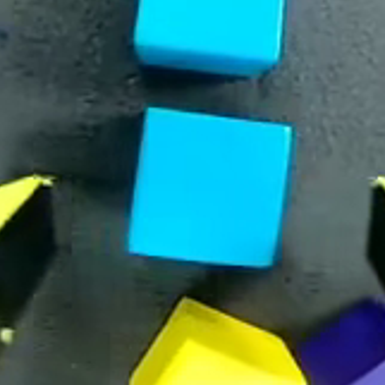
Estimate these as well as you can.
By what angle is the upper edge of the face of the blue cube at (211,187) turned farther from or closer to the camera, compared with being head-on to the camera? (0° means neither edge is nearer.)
7° closer to the camera
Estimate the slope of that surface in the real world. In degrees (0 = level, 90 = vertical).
0°
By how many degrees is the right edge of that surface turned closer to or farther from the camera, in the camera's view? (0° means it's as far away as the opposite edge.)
6° farther from the camera
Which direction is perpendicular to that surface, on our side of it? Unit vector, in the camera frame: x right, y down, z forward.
x=0.06, y=0.13, z=-0.99
